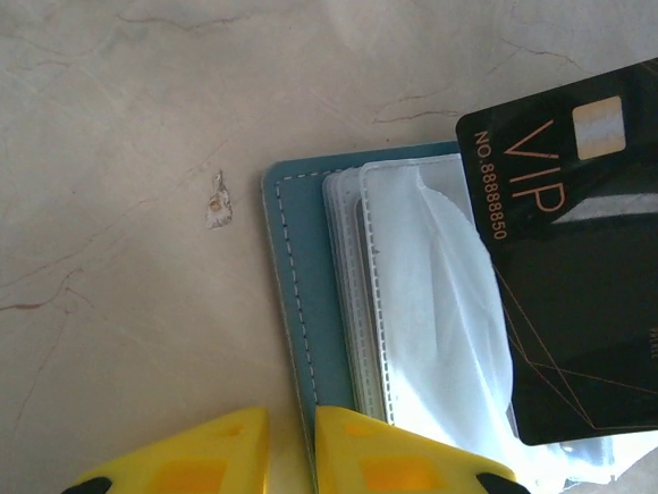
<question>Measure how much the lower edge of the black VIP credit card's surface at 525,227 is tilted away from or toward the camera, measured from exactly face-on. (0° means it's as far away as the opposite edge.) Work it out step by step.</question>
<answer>Normal (right, down, forward): [-0.27, 0.17, -0.95]
Result: 8 degrees away</answer>
